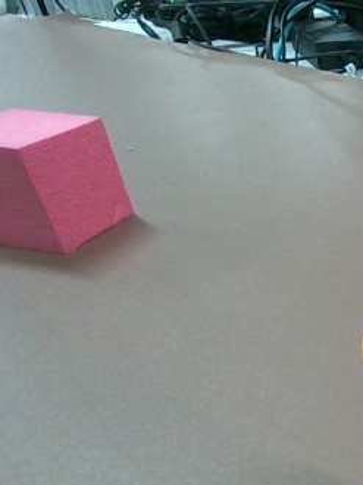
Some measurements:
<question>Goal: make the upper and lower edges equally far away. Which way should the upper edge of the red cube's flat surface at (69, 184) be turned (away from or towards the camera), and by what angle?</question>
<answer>turn it 5° away from the camera</answer>
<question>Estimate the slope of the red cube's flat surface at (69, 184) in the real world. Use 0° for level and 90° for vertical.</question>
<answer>88°</answer>
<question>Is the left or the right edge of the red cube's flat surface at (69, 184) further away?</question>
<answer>right</answer>
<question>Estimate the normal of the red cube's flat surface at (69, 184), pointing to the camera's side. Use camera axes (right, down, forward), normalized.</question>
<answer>(0.81, 0.11, -0.58)</answer>
